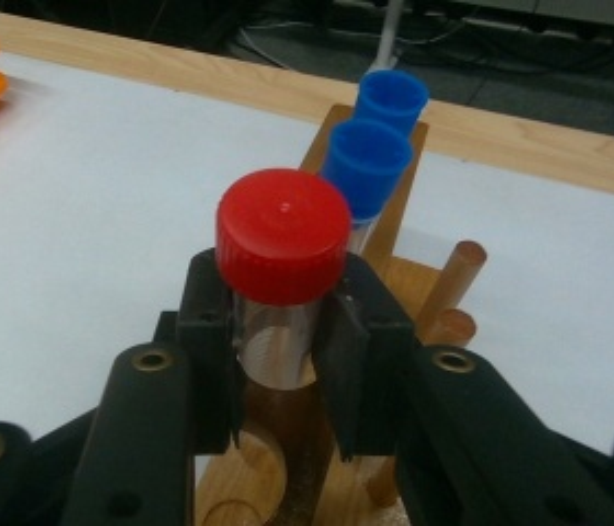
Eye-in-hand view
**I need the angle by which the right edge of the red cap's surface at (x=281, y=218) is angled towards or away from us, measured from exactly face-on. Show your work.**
Normal (right, down, forward): (0.06, -0.61, -0.79)
Result: 1° away.

